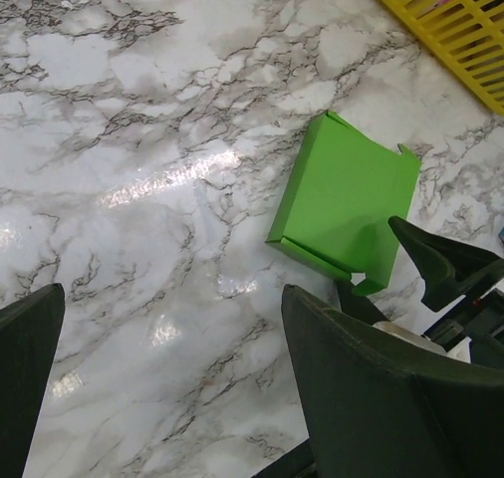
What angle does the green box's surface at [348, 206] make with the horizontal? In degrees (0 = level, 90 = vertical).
9 degrees

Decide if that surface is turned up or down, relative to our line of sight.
Up

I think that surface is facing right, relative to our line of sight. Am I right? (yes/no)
Yes

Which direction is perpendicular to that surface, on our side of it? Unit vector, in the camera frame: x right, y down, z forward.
(0.39, -0.12, -0.91)

